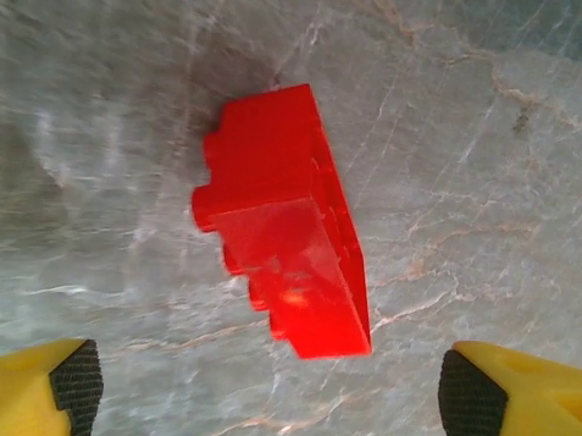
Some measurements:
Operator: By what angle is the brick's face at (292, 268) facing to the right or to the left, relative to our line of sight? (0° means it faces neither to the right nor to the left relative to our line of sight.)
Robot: right by 2 deg
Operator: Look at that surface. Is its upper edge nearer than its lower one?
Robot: yes
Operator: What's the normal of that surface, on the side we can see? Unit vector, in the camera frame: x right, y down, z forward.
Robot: x=0.03, y=0.75, z=-0.66
